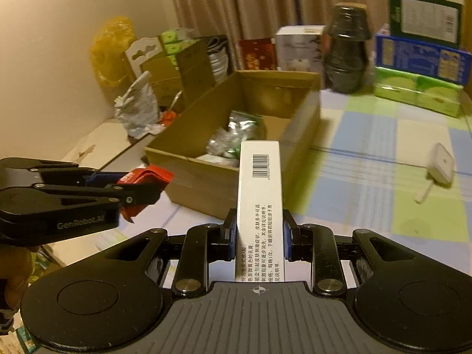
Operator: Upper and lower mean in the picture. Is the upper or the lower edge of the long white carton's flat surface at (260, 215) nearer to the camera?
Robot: the lower edge
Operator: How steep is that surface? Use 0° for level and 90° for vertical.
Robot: 17°
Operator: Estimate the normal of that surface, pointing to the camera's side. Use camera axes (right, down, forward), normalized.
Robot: (-0.08, -0.51, -0.86)
